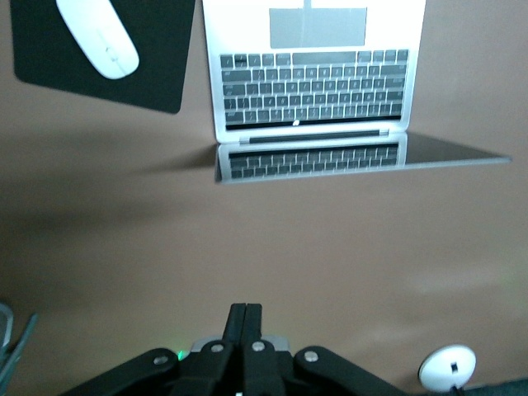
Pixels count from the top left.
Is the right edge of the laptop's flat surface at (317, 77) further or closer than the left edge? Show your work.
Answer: Normal (right, down, forward): [0.14, 0.38, -0.92]
Result: further
